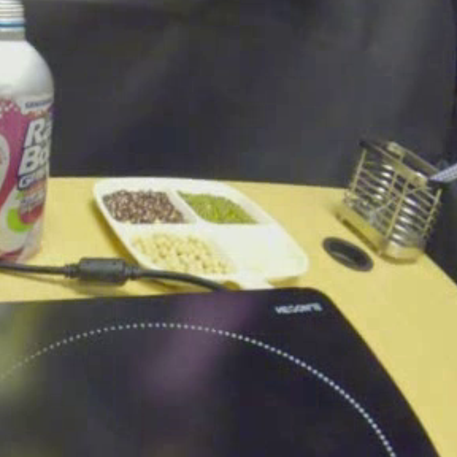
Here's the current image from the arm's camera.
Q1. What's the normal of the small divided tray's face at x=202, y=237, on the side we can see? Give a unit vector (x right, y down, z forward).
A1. [0.25, -0.86, -0.45]

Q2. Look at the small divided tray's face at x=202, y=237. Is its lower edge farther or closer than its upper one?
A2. Closer.

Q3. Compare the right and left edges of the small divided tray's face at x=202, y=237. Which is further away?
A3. The right edge.

